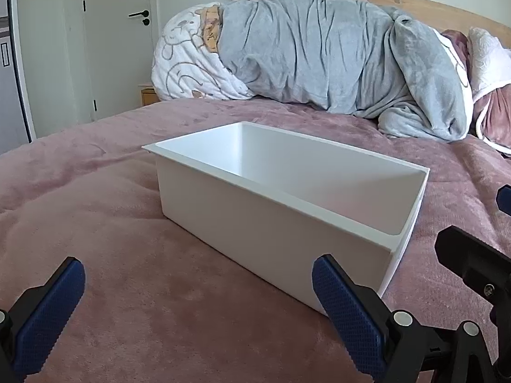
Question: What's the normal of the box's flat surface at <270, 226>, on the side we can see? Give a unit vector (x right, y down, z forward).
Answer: [-0.65, 0.40, -0.65]

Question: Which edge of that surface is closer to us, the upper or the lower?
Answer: The upper edge

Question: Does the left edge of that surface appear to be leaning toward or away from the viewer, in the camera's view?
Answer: Away from the viewer

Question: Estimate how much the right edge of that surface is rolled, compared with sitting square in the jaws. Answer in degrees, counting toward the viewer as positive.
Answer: 51

